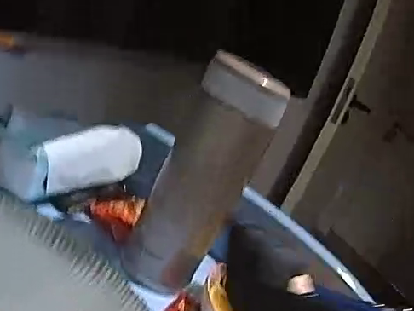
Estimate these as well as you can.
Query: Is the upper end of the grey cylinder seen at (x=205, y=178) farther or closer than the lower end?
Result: closer
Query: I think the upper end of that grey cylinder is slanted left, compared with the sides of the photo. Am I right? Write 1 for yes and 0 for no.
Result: 0
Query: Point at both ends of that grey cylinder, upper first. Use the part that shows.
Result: (x=261, y=69) and (x=142, y=285)
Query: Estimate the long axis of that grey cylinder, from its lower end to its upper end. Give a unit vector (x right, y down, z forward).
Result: (0.48, -0.84, -0.25)
